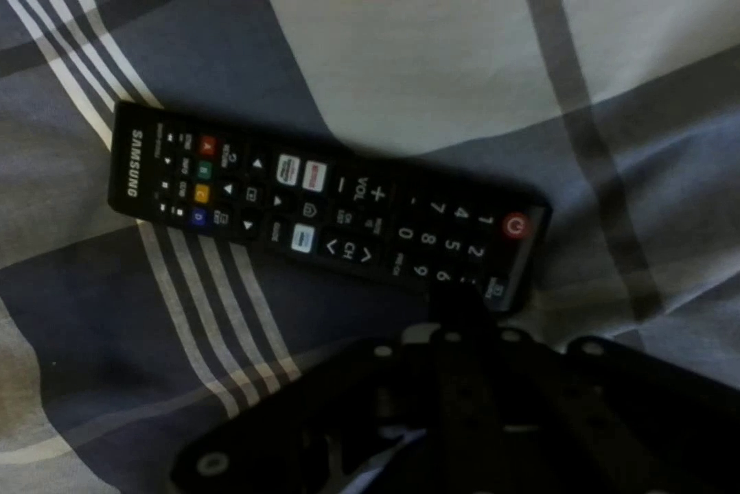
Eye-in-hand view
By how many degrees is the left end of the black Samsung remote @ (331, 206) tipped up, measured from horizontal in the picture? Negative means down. 13
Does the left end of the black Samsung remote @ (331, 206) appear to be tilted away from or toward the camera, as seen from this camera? away from the camera
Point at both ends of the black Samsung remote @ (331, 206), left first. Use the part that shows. (106, 156) and (539, 253)
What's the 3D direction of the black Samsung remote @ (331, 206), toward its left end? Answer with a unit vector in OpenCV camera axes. [-0.97, -0.22, 0.09]
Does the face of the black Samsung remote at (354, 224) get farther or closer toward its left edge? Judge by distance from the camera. farther
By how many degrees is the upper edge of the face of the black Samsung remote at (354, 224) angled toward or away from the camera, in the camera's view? toward the camera by 12°
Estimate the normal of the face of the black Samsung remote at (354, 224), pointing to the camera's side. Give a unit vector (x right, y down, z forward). [-0.15, 0.25, -0.96]
